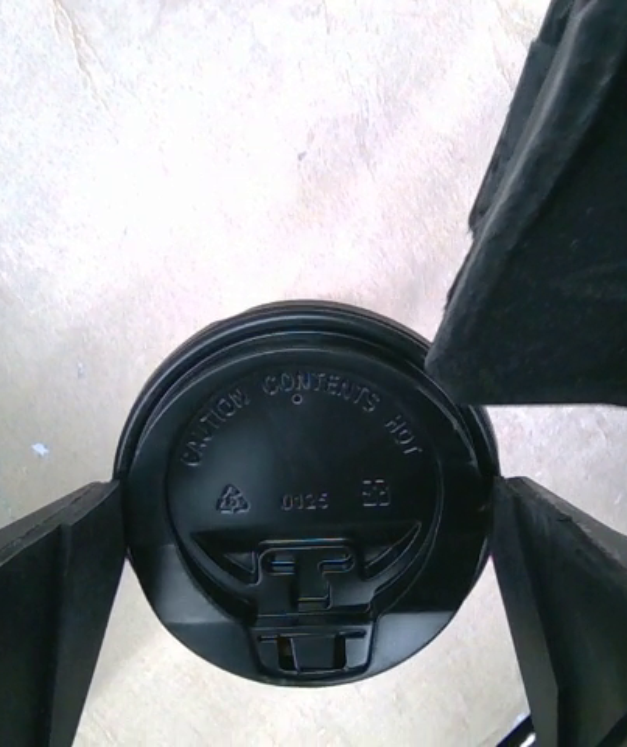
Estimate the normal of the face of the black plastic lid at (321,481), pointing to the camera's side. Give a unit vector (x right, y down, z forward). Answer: (-0.05, 0.24, -0.97)
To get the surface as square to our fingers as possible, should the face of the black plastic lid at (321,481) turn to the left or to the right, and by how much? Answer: 0°
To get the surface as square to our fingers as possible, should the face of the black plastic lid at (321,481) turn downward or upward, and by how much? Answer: turn it down by 33°
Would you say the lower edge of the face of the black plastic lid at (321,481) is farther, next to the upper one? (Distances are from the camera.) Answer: yes
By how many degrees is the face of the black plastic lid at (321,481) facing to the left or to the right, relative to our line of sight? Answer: left by 2°
